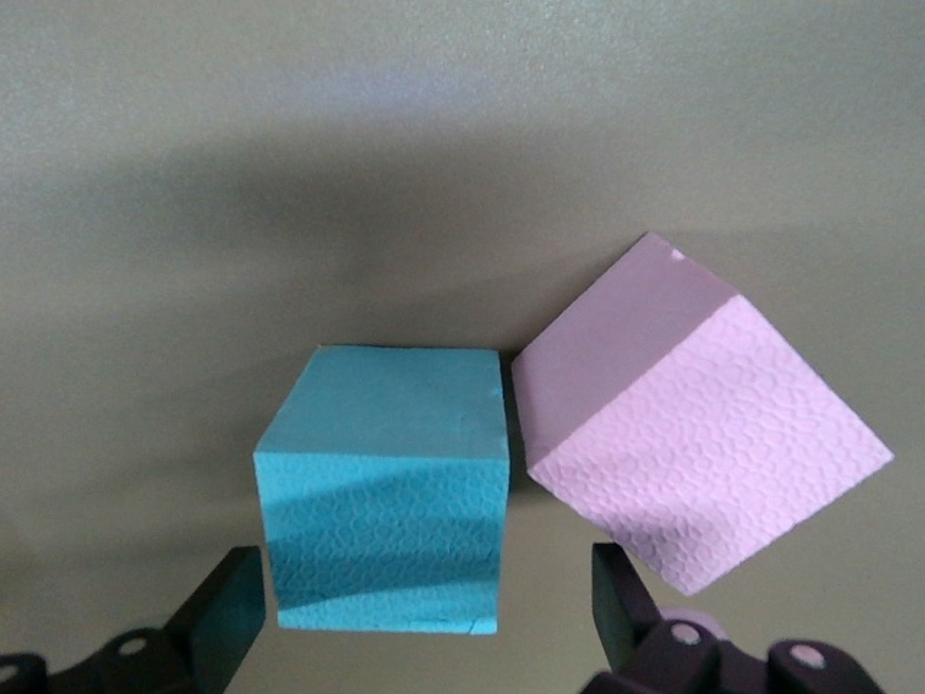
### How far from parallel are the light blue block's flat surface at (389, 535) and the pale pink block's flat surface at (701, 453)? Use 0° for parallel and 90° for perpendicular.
2°

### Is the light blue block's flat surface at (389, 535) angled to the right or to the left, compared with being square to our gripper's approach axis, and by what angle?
1° left

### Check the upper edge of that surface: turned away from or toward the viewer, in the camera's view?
toward

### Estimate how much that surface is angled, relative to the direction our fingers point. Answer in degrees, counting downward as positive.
16

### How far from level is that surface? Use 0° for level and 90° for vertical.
2°

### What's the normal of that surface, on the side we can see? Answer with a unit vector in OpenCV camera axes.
[-0.01, 0.38, -0.93]

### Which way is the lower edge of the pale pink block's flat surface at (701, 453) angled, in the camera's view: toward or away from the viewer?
away

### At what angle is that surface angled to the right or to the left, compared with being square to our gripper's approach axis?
3° left

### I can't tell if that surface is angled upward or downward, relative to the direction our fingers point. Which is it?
down

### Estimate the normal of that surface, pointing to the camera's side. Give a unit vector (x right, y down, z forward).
[-0.04, 0.40, -0.92]

